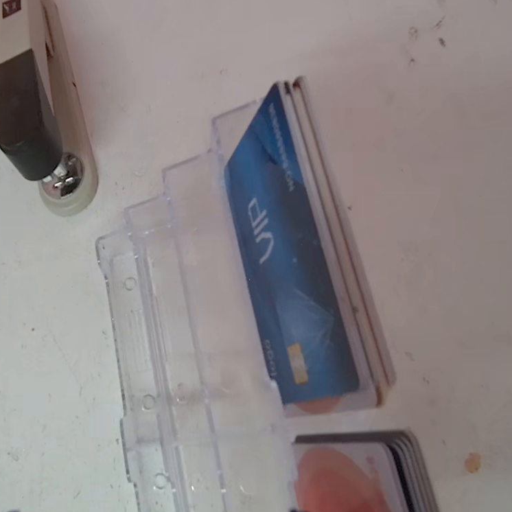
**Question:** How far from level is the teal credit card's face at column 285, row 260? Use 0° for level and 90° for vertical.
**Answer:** 59°

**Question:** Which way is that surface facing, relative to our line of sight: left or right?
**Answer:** left

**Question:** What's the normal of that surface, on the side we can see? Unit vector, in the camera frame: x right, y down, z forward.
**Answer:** x=-0.88, y=0.06, z=-0.47

